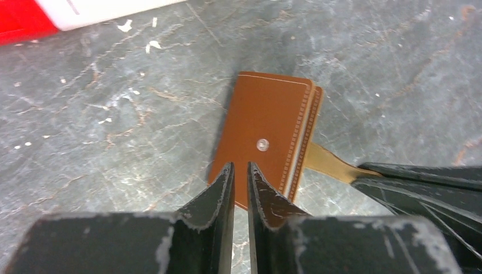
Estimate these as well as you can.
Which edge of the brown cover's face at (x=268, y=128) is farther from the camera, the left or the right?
The left edge.
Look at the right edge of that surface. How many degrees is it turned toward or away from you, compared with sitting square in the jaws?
39° toward me.
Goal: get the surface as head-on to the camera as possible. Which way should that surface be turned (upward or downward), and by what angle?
Turn it 9° downward.
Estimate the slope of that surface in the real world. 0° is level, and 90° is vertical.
54°.
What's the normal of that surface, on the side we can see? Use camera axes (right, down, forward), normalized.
(-0.63, -0.10, -0.77)
